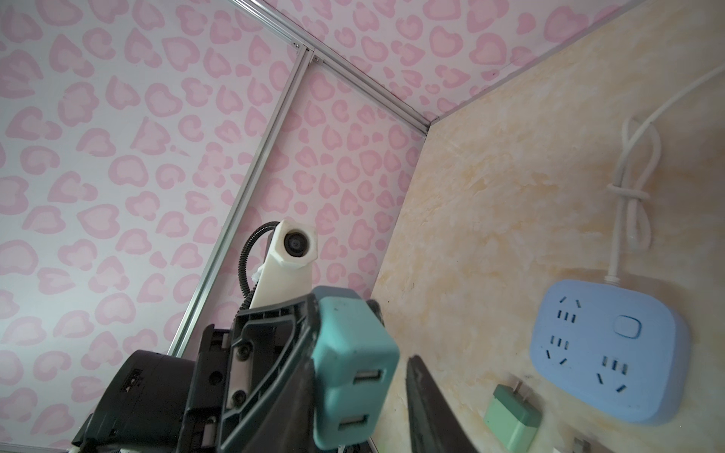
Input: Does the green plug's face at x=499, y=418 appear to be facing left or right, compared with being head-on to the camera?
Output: left
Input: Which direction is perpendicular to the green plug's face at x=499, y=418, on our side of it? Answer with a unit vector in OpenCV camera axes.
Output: (-0.87, -0.35, -0.33)
